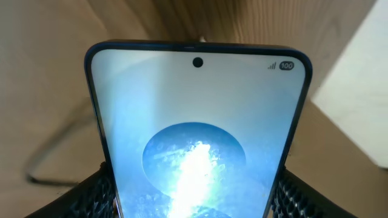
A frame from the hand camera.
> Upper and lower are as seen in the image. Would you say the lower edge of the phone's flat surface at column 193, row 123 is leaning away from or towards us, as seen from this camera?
Away
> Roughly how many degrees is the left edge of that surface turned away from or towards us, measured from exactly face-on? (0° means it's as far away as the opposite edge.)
2° away
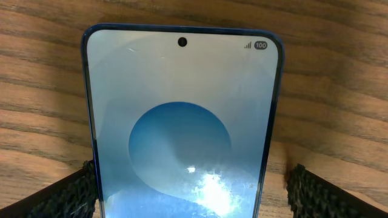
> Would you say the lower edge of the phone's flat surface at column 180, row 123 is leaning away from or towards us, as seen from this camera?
Away
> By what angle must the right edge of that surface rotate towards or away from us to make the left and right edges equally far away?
Turn it 4° away from us
